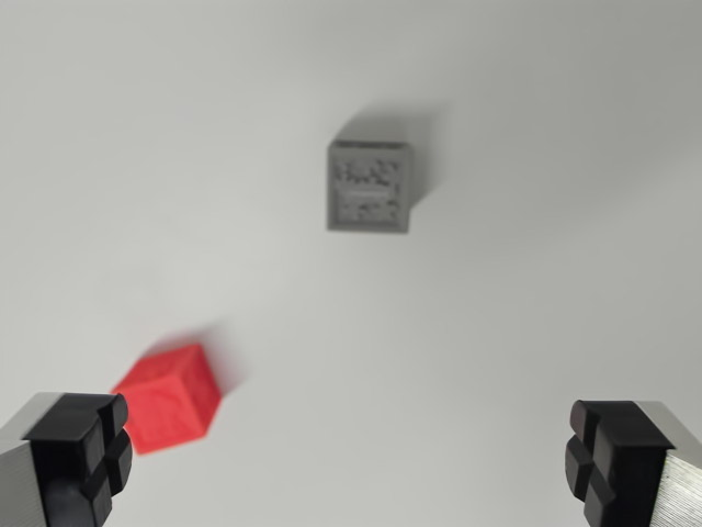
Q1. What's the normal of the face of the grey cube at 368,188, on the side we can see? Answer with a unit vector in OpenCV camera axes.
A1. [-0.02, 0.27, -0.96]

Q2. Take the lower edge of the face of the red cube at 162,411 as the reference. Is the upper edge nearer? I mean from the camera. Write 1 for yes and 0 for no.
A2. 1

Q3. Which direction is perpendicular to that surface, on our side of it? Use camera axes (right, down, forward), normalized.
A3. [-0.03, 0.24, -0.97]

